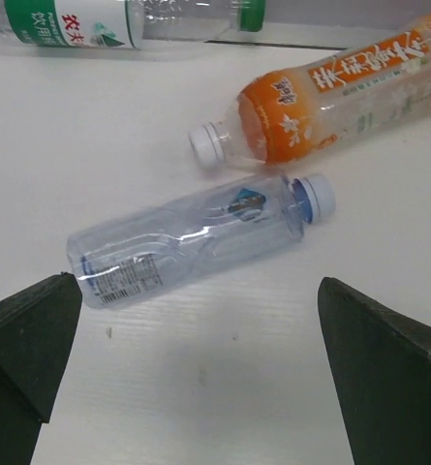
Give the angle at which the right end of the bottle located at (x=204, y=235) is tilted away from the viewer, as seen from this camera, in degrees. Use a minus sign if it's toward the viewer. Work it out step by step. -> Ends: right (x=330, y=186); left (x=77, y=283)
Axis, left to right (right, down, forward): [0.93, -0.36, 0.12]
Result: 6
